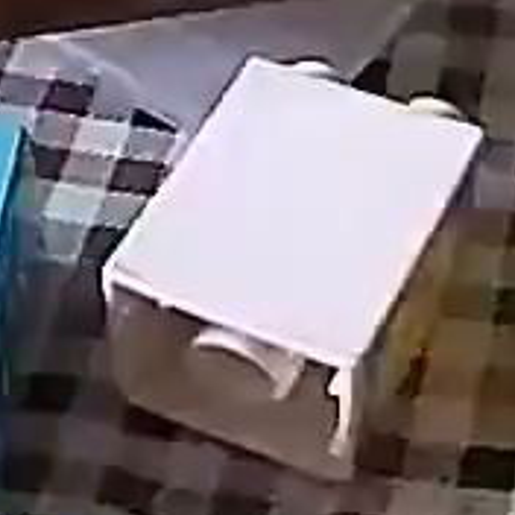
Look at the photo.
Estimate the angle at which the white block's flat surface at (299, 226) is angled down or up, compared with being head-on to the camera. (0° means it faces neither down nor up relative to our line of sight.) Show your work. Normal (right, down, forward): (-0.02, -0.55, -0.84)
Result: 34° up.
